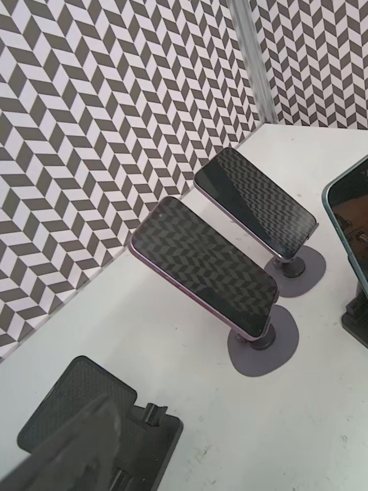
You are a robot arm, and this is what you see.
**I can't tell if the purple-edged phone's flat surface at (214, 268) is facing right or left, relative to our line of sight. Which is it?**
Right

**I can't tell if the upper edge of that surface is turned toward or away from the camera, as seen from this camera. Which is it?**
Away

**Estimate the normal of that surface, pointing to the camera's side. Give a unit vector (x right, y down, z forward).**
[0.37, -0.37, -0.85]

